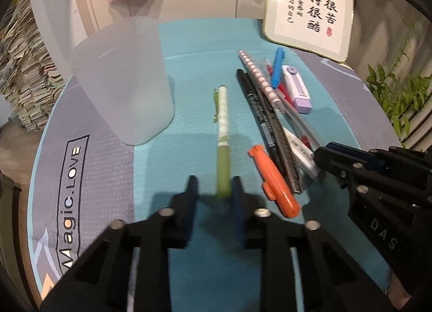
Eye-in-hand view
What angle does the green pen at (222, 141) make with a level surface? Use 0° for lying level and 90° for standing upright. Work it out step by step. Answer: Ends: upper (220, 85); lower (224, 198)
Axis, lower to upper (right, down, forward): (-0.01, -0.91, 0.41)
Up: (0.02, -0.43, -0.90)
Result: 1 deg
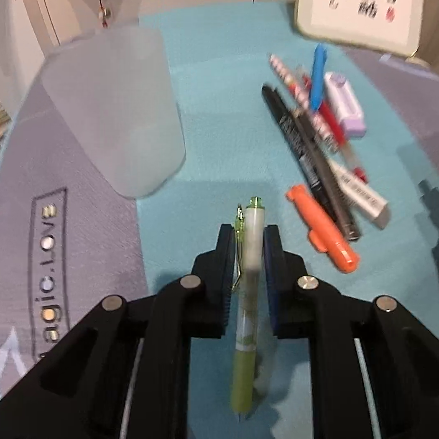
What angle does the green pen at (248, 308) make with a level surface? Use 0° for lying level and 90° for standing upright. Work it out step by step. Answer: Ends: upper (256, 196); lower (240, 416)
Axis, lower to upper (right, down, forward): (0.11, -0.97, 0.23)
Up: (-0.07, -0.38, -0.92)
Result: 8 deg
